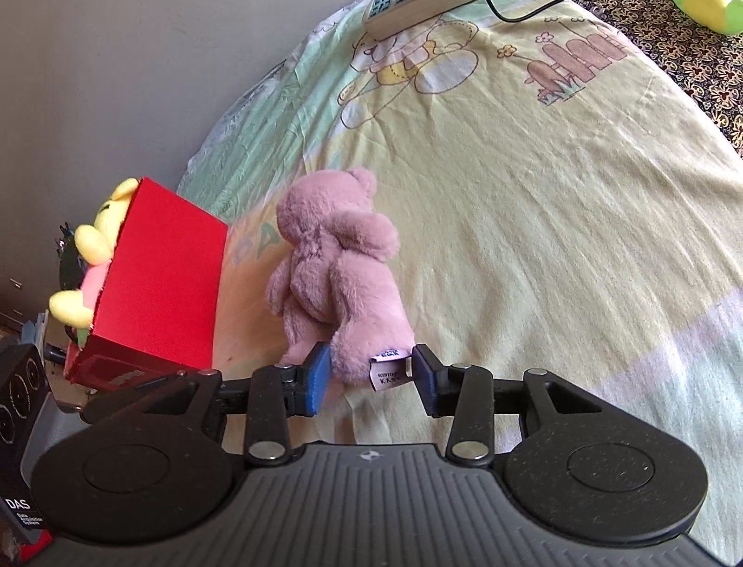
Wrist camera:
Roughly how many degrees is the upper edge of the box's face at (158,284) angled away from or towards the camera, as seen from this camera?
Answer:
away by 22°
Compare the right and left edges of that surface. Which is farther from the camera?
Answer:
right
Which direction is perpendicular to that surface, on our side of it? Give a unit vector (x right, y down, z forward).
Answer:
[0.82, -0.35, -0.46]
